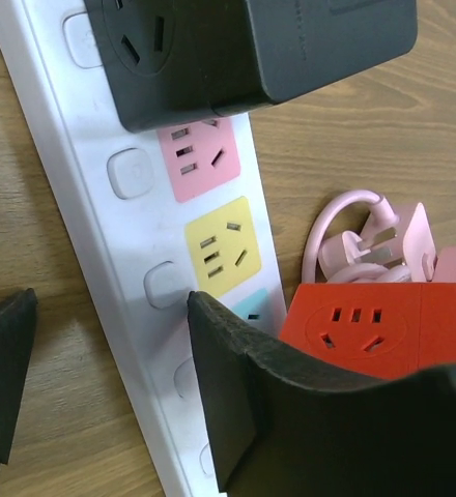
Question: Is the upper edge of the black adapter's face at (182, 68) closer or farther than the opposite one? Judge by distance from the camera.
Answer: Closer

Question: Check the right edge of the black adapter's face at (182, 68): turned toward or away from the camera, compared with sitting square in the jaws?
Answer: Toward

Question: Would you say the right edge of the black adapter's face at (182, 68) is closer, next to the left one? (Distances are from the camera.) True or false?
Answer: True

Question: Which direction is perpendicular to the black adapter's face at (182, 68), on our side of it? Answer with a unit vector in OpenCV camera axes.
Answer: x=-0.71, y=0.40, z=-0.58

